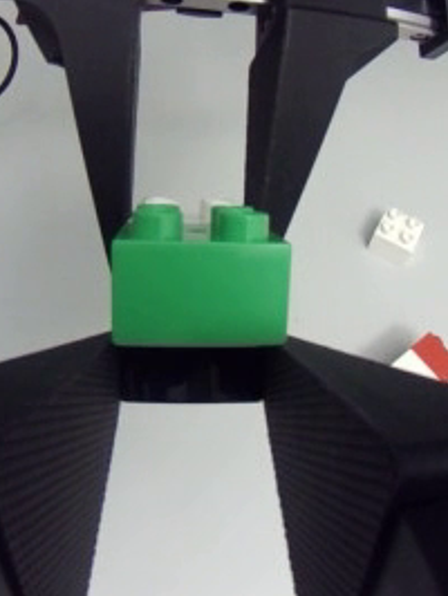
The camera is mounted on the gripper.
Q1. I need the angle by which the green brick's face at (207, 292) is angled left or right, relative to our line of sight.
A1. 5 deg right

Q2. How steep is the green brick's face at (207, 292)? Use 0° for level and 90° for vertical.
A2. 41 deg

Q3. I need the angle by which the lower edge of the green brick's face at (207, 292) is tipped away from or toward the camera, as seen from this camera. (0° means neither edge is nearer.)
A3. 9 deg away

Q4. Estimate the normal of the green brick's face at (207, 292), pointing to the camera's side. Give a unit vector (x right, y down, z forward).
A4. [0.13, 0.16, -0.98]

